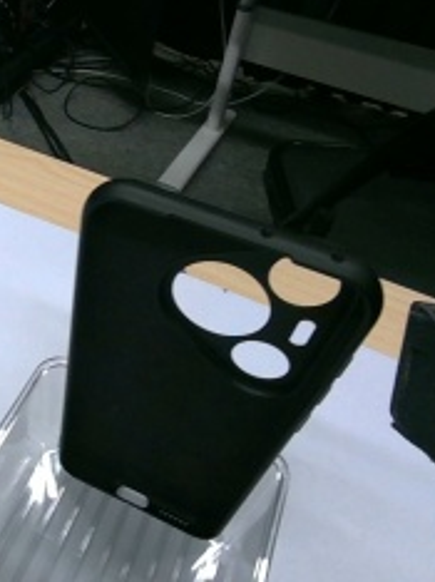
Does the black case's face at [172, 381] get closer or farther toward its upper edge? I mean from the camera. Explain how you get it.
Normal (right, down, forward): x=-0.18, y=0.66, z=-0.73
Result: Closer
